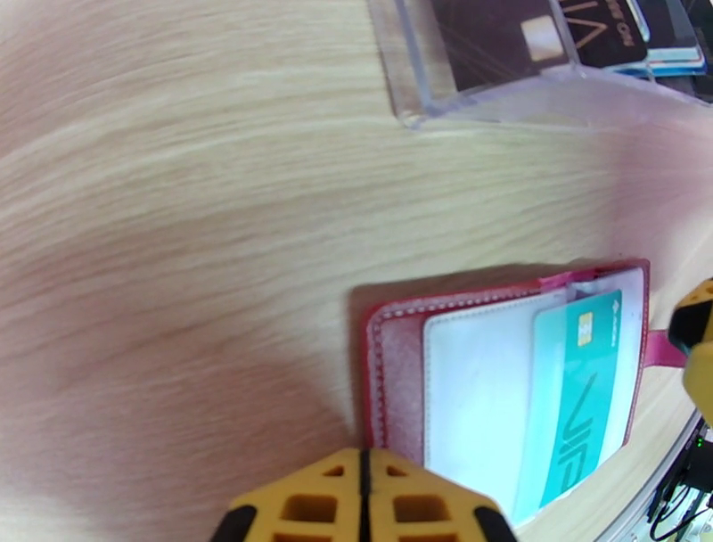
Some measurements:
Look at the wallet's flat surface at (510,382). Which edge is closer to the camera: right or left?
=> The left edge.
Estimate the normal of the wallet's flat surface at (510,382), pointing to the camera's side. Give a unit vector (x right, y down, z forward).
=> x=0.32, y=0.02, z=-0.95
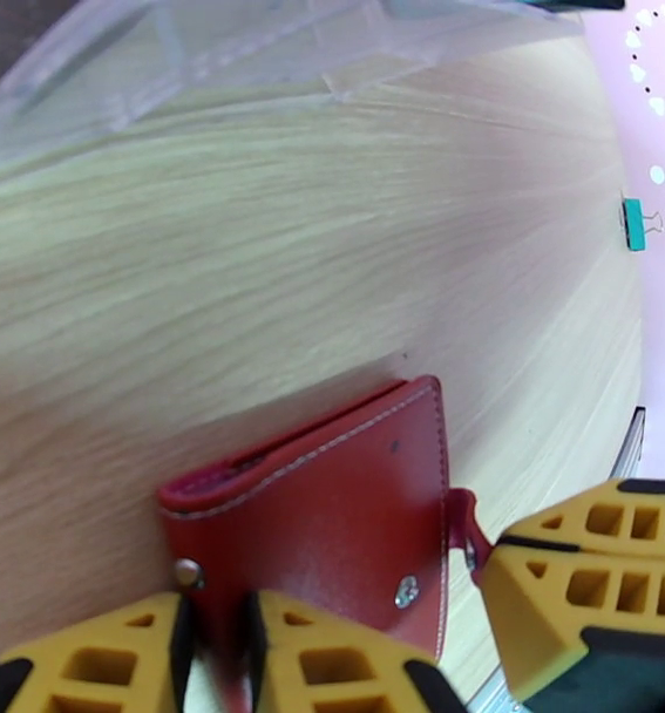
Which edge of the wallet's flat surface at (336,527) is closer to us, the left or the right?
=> The left edge.
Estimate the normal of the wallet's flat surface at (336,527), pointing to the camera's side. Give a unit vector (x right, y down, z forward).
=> x=0.69, y=-0.03, z=-0.72
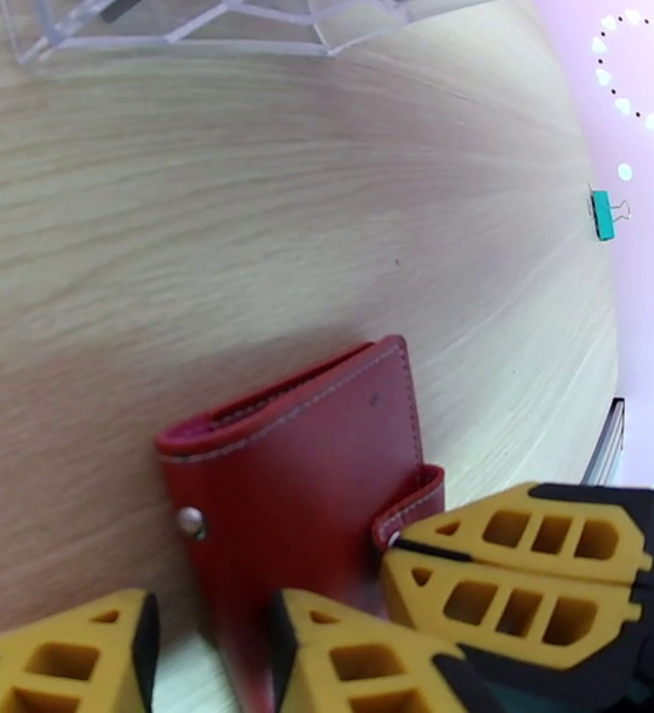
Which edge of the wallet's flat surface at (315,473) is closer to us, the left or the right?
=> The left edge.
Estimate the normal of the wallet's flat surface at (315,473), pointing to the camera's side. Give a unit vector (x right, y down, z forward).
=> x=0.76, y=-0.04, z=-0.64
